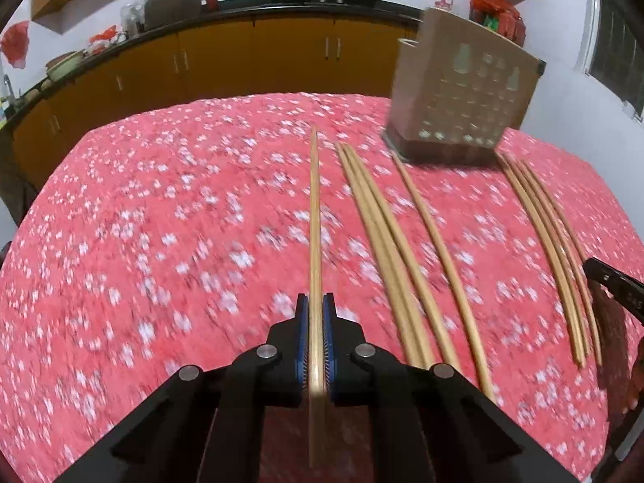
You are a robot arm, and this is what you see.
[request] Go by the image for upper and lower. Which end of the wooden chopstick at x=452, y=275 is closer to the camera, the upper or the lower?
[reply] lower
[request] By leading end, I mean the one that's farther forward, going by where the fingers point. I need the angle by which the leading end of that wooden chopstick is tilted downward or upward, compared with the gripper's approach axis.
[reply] 37° up
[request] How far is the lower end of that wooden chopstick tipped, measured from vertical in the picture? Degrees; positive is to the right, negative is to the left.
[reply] 21
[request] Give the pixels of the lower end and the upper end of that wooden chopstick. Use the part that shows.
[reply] x=490, y=402 and x=392, y=154
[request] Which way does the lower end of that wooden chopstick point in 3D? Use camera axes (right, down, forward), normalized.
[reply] x=0.13, y=0.80, z=-0.59
